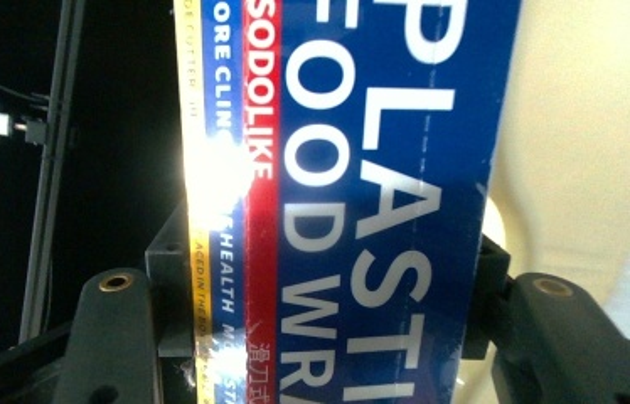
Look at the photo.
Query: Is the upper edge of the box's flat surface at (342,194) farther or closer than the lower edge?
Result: Closer.
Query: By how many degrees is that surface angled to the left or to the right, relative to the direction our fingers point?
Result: 1° right.
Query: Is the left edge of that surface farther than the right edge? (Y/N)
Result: N
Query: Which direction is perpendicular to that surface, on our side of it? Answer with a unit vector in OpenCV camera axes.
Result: x=0.14, y=0.27, z=-0.95
